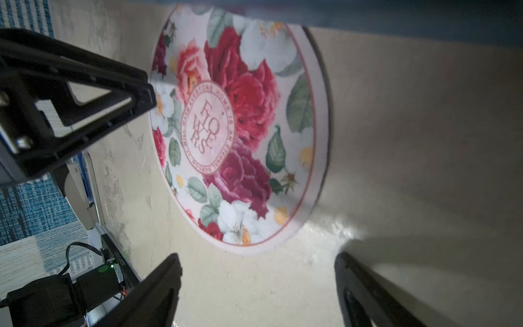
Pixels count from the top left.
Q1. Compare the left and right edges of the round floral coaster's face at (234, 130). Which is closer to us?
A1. The right edge

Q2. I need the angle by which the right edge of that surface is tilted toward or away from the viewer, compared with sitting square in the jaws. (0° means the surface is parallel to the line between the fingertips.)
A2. 36° toward the viewer

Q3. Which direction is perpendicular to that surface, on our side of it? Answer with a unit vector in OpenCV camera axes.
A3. x=-0.58, y=0.20, z=-0.79

